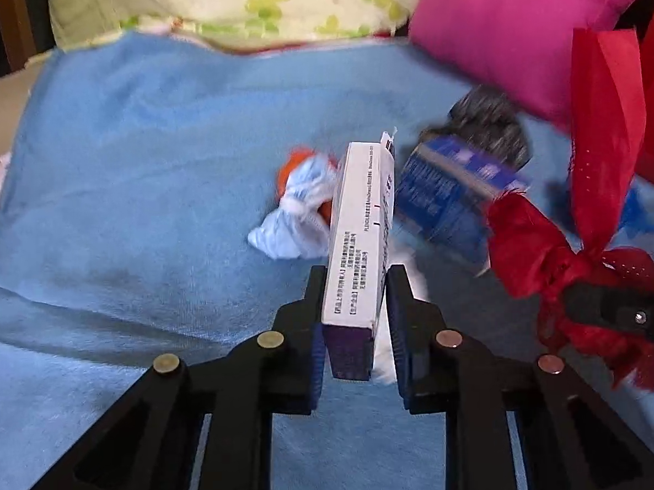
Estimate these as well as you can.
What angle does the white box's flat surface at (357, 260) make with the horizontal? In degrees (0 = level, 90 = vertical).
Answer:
5°
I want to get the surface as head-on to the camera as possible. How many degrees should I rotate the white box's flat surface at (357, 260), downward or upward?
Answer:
Turn it down by 37°
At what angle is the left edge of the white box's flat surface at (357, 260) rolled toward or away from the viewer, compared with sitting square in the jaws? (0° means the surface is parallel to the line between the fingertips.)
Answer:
Away by 2°
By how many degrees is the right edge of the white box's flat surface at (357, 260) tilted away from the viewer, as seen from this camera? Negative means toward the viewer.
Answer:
-1
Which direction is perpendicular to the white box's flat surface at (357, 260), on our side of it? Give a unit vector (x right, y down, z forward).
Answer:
[-0.08, -0.64, -0.76]
